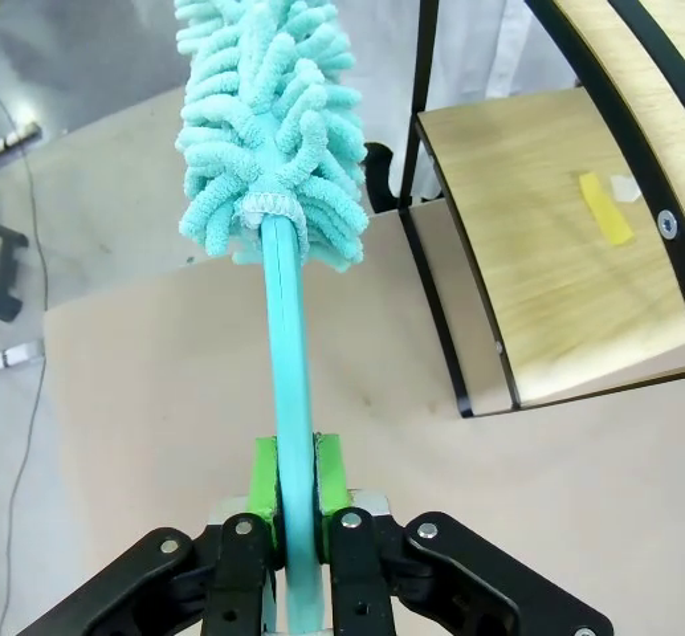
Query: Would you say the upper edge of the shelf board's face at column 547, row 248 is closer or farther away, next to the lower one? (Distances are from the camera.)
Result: Farther away.
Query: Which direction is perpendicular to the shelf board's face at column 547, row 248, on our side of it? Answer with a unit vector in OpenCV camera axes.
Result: (-0.06, -0.22, -0.97)
